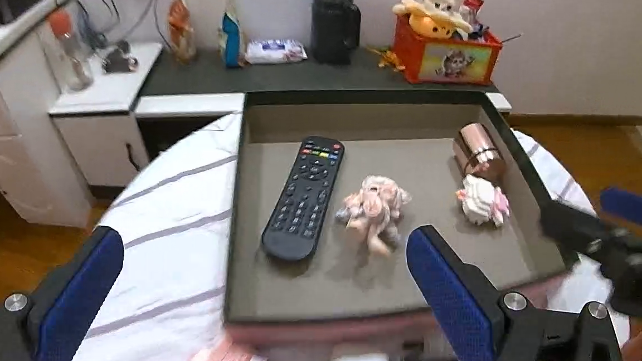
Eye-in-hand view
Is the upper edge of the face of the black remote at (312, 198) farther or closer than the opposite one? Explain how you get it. Normal (right, down, forward): [0.07, -0.69, -0.72]
Result: farther
